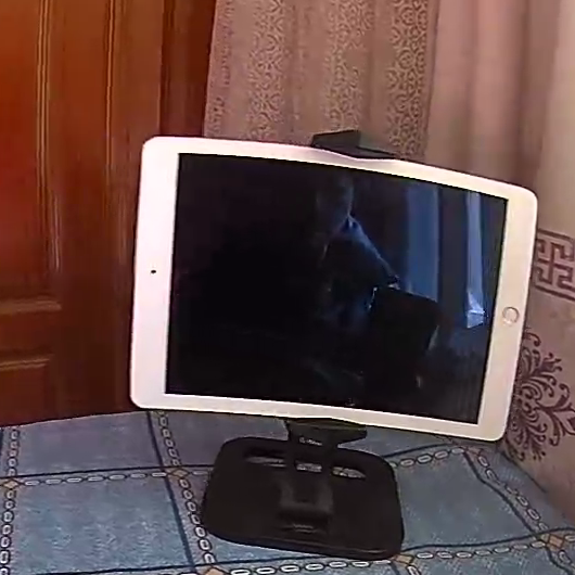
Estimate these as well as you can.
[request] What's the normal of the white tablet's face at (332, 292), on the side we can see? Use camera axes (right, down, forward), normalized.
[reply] [0.09, 0.04, -1.00]
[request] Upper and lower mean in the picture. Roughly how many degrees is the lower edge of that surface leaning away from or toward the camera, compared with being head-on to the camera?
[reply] away by 3°
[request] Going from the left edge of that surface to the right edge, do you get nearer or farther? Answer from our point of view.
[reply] farther
